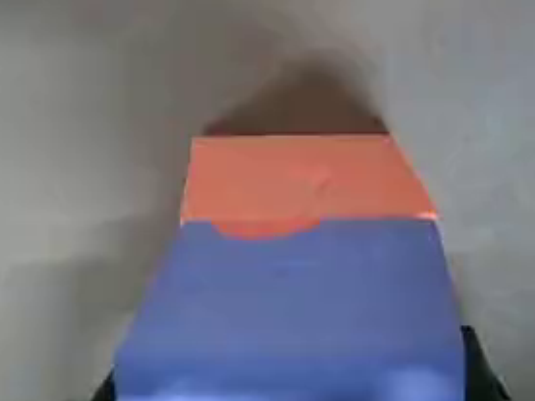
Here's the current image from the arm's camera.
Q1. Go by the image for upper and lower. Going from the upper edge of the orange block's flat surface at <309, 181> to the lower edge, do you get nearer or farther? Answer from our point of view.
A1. Nearer

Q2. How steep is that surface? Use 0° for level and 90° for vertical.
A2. 87 degrees

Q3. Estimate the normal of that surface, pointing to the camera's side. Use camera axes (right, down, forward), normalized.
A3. (0.00, -0.94, -0.35)

